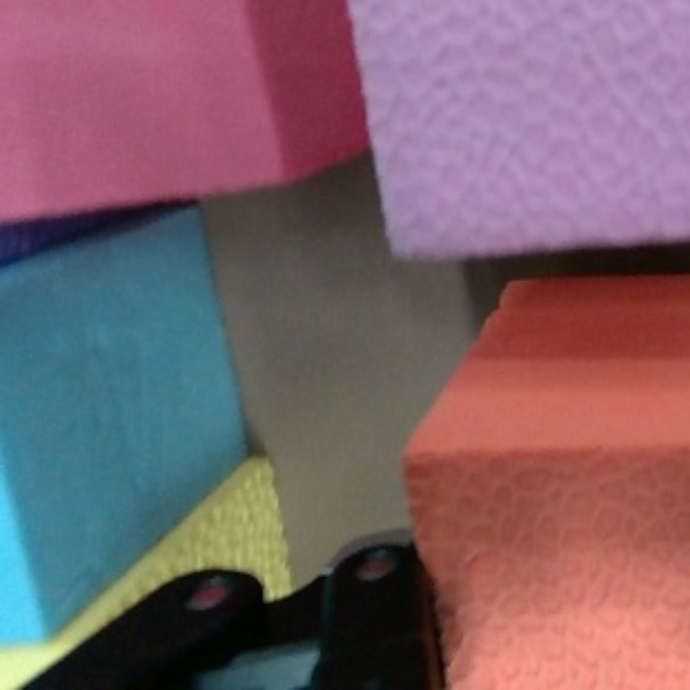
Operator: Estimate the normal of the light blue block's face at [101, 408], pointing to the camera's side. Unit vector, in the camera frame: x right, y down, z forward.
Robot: (0.87, -0.02, -0.49)
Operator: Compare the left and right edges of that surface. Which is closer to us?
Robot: left
